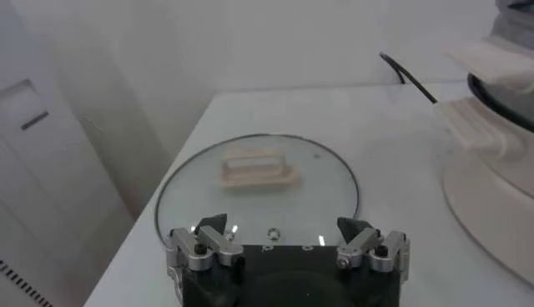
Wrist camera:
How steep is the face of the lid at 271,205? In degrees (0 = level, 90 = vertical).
1 degree
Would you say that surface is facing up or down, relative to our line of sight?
up
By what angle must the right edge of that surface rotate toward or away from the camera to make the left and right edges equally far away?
turn it away from the camera by 6 degrees
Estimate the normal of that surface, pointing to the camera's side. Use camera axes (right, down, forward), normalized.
[-0.08, -0.80, -0.60]
